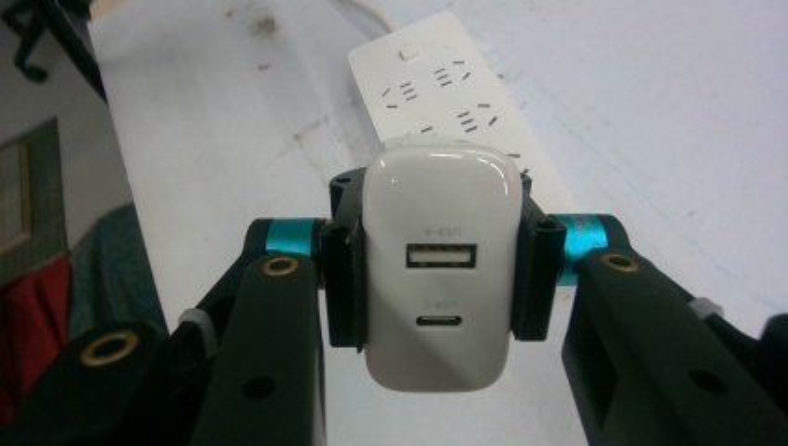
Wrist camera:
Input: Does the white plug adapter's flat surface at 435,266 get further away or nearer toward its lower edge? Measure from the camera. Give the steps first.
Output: Normal (right, down, forward): (-0.03, 0.25, -0.97)
Result: Further away
